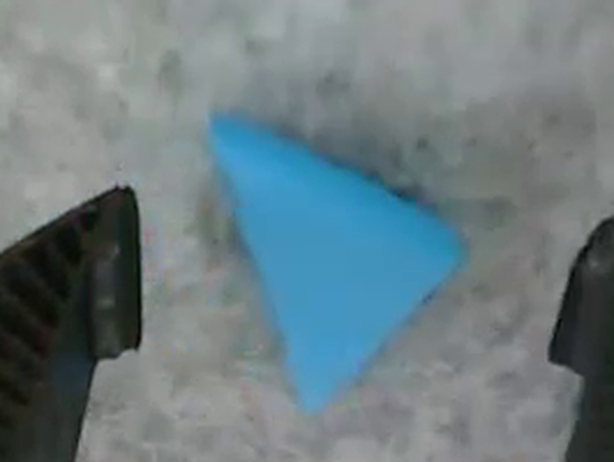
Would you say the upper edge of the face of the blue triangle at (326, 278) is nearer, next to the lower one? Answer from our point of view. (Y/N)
Y

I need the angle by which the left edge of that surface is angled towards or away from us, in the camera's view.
8 deg away

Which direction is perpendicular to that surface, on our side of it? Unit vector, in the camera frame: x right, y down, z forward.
x=-0.12, y=0.57, z=-0.82

